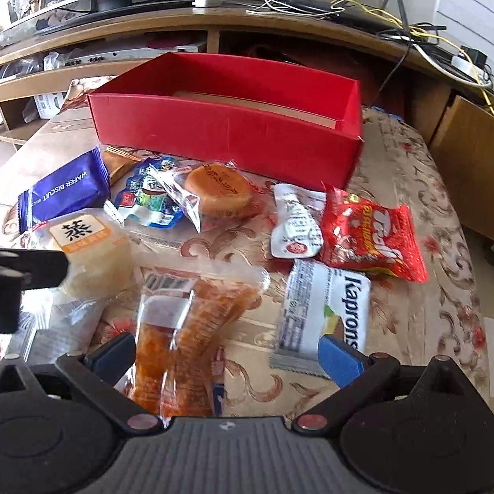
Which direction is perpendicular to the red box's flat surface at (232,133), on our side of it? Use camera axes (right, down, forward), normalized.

[-0.30, 0.74, -0.60]

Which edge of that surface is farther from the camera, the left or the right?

the left edge

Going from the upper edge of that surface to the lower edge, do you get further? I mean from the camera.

yes

